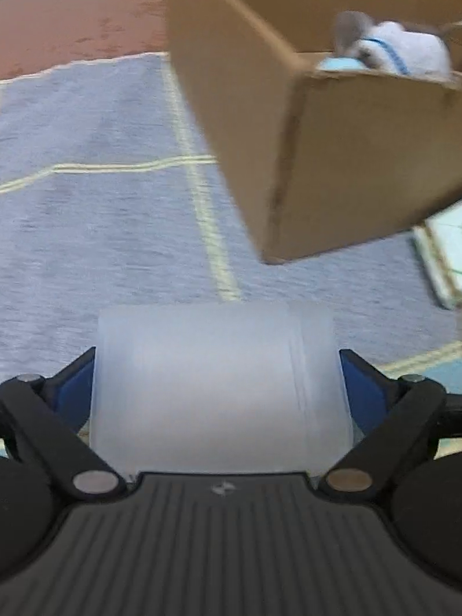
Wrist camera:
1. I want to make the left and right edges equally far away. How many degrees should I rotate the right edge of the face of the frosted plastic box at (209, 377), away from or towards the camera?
turn it 4° towards the camera
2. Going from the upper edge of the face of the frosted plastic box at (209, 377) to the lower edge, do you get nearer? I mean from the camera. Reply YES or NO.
YES
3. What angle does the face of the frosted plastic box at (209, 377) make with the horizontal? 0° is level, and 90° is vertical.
6°
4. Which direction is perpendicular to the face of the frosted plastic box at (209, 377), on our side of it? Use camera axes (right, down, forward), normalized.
(0.10, -0.60, -0.79)
